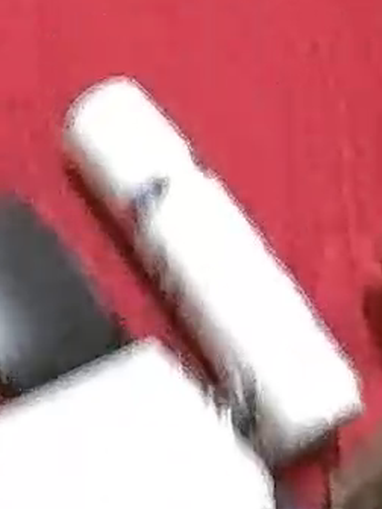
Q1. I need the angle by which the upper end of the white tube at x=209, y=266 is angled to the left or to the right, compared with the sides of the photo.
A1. 35° to the left

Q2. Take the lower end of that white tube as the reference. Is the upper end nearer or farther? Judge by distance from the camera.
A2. Farther

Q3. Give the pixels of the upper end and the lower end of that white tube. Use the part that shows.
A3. x=78, y=95 and x=327, y=445

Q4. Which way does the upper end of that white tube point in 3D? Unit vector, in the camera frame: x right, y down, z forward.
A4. x=-0.54, y=-0.76, z=0.35

